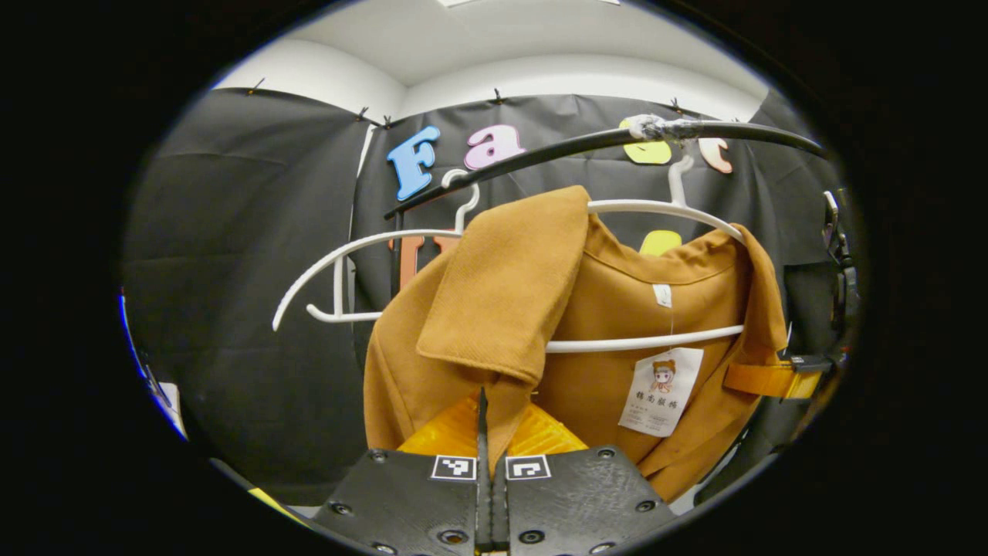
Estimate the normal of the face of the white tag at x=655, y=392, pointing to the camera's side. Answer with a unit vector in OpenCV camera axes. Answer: (-0.62, -0.11, -0.78)
